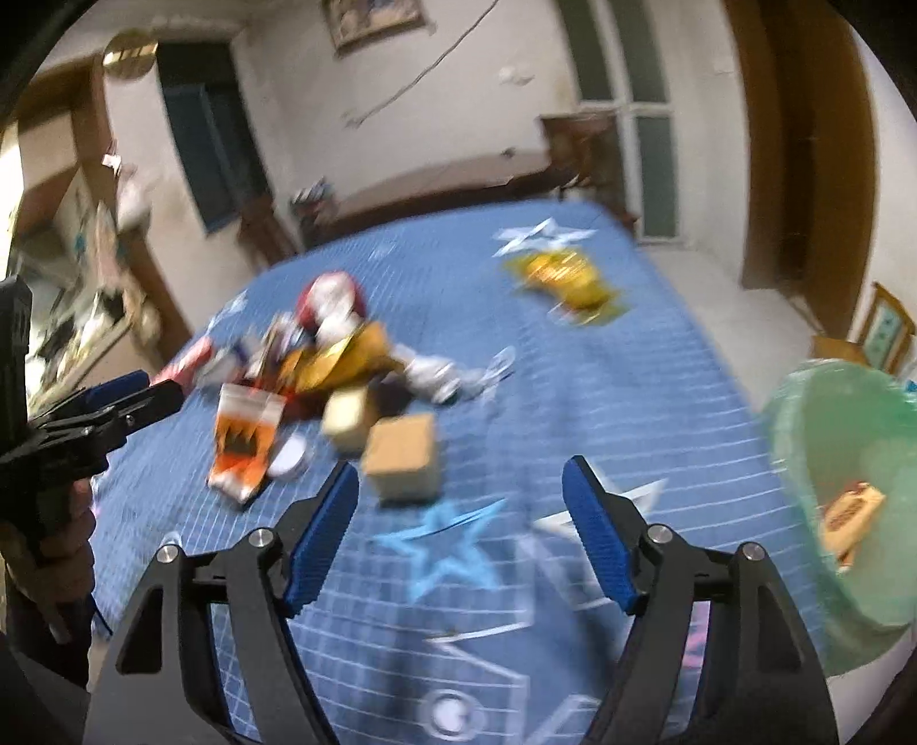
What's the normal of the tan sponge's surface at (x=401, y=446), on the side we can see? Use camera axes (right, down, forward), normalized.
(-0.23, -0.75, -0.62)
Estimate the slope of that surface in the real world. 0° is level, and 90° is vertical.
0 degrees
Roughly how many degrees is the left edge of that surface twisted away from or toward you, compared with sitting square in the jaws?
13 degrees away from me
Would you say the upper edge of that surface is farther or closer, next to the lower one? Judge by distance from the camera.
farther
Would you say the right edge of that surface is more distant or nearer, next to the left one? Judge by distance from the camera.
nearer
